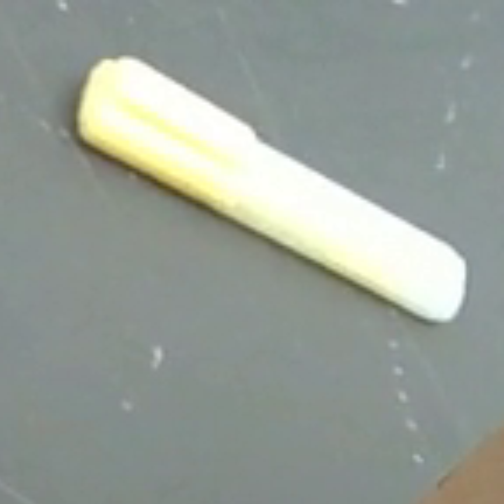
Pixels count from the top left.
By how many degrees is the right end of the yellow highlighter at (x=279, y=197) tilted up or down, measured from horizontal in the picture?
29 degrees down.
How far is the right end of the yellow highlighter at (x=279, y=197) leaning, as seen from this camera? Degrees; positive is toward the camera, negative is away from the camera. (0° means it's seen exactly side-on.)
-18
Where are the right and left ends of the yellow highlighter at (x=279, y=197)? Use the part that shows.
(x=462, y=301) and (x=85, y=89)
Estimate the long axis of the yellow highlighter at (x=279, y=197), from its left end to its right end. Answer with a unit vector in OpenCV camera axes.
(0.85, 0.42, 0.31)
